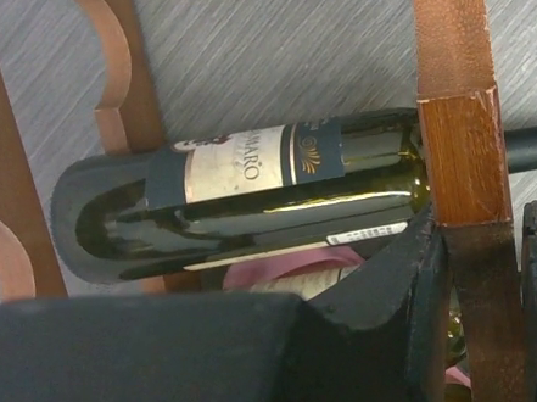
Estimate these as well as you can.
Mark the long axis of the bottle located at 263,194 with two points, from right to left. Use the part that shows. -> 426,161 and 53,237
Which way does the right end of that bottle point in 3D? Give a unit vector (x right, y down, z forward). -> x=0.92, y=-0.18, z=-0.34
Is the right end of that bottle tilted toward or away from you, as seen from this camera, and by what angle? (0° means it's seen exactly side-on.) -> 22° toward
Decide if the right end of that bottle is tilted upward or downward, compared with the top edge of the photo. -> up
